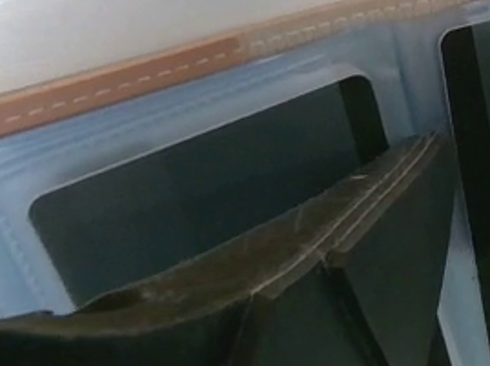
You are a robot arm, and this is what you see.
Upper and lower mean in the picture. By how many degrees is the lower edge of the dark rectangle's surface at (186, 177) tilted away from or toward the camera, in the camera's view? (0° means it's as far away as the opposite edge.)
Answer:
26° away
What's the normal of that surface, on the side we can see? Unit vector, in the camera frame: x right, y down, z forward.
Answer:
x=0.15, y=0.44, z=-0.88
